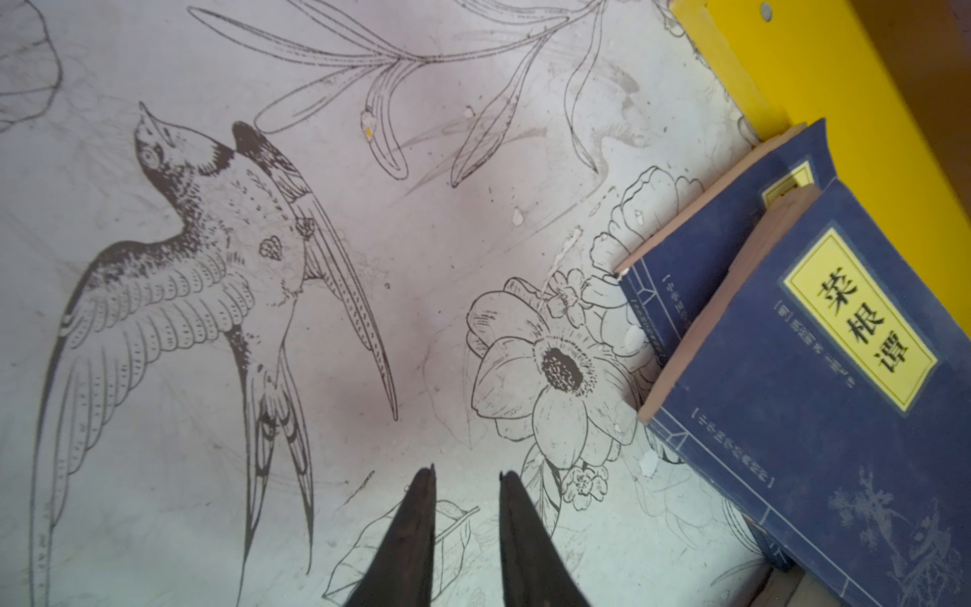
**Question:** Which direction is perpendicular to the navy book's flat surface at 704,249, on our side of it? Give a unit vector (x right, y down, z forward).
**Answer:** [0.29, 0.13, -0.95]

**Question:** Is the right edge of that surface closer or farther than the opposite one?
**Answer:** farther

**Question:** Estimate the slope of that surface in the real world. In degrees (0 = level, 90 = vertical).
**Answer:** 9 deg

